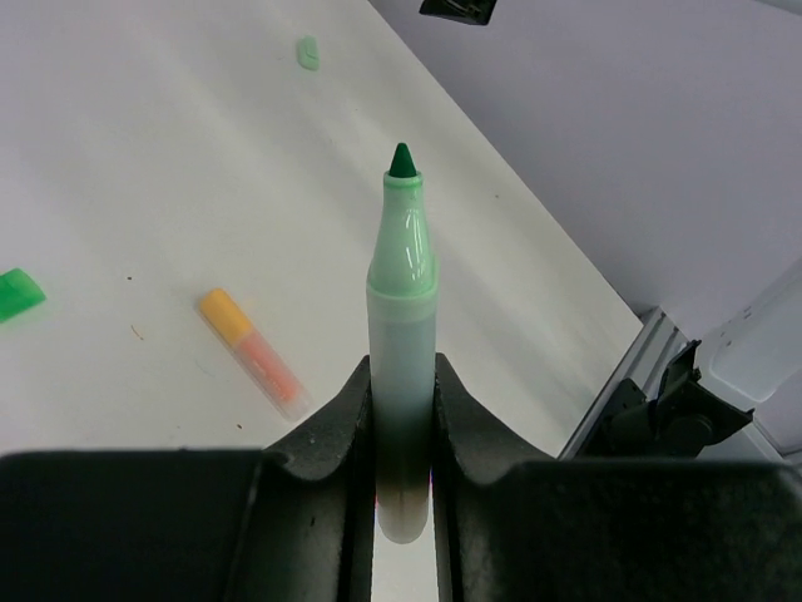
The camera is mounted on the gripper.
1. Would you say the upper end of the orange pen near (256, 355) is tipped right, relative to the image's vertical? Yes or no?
No
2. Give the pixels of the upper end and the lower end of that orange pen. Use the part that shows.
(206, 294) and (305, 414)
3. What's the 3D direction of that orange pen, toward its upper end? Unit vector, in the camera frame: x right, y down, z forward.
[-0.64, -0.77, 0.02]
